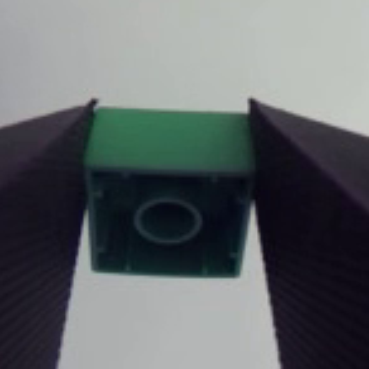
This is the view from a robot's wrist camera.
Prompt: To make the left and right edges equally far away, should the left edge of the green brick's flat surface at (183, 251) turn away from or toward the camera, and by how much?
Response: 0 deg

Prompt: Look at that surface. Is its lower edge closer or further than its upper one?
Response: further

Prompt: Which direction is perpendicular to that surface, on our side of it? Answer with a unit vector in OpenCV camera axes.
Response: x=0.00, y=0.59, z=-0.81

